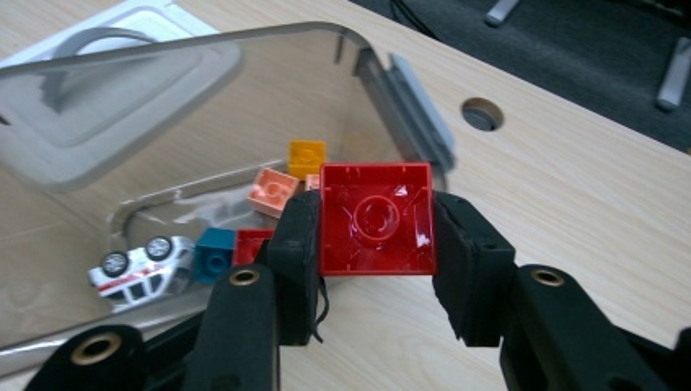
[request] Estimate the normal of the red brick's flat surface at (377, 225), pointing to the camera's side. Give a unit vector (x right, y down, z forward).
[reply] (-0.03, -0.29, -0.96)
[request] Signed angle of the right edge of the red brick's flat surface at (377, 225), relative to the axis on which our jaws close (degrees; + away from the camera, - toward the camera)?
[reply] -2
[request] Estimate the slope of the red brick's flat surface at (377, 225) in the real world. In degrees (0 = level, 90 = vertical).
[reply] 14°
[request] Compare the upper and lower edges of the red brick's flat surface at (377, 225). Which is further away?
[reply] upper
